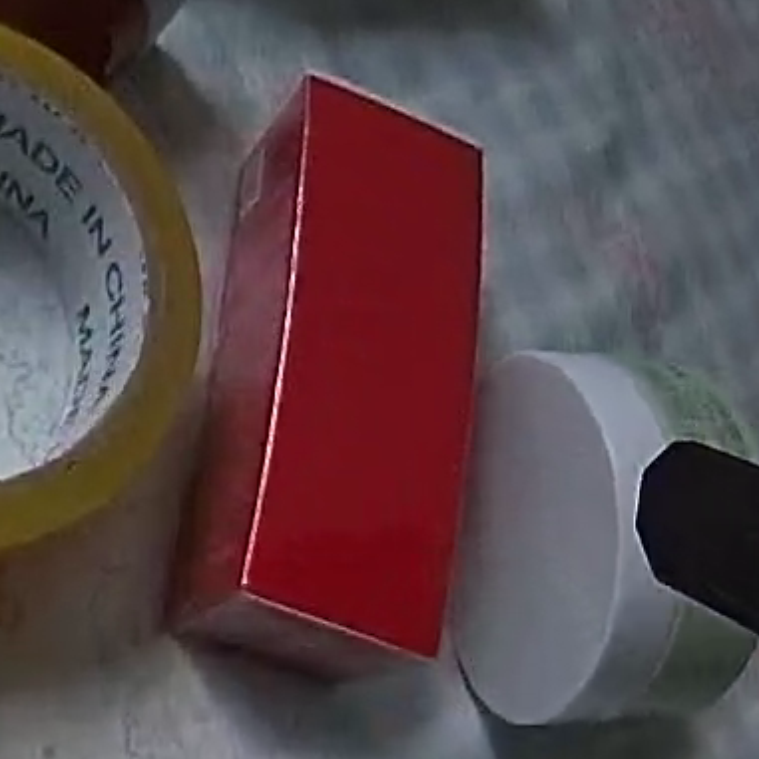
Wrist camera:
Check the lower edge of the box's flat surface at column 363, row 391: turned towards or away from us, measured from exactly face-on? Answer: Towards
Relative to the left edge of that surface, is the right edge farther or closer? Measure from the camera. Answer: Farther
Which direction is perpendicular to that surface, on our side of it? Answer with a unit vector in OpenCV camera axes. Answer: (0.51, -0.29, -0.81)
